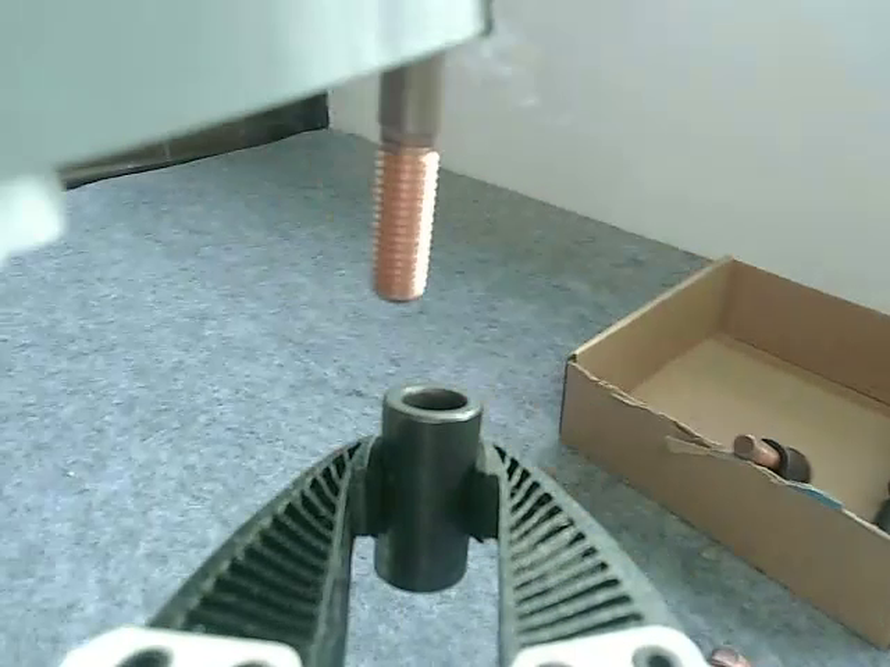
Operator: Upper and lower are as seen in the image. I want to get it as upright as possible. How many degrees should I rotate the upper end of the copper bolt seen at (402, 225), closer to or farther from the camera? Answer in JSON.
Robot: {"turn": "closer", "degrees": 6}
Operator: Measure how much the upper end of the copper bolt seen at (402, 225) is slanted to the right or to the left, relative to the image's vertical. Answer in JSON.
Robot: {"direction": "right", "degrees": 4}
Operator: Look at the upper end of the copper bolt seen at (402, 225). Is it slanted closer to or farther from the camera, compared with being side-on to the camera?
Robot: closer
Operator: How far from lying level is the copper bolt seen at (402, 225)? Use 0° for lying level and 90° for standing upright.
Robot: 82 deg
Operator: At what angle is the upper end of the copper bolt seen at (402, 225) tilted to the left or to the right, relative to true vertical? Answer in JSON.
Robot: {"direction": "right", "degrees": 6}
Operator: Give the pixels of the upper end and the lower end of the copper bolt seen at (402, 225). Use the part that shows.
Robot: (408, 145) and (397, 301)
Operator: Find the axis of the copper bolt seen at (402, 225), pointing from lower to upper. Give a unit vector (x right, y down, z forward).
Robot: x=0.10, y=-0.89, z=-0.45
